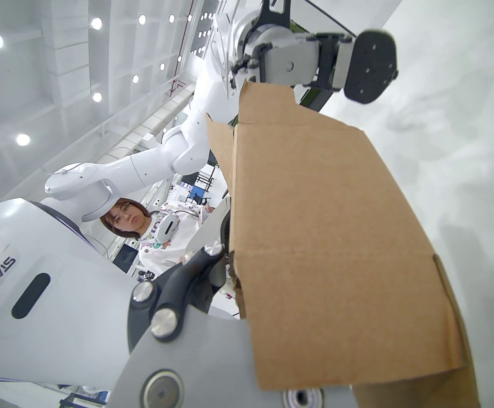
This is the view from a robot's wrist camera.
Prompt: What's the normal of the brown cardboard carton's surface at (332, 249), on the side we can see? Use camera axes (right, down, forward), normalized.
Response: x=0.04, y=-0.55, z=-0.83

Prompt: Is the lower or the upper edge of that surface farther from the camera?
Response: The upper edge

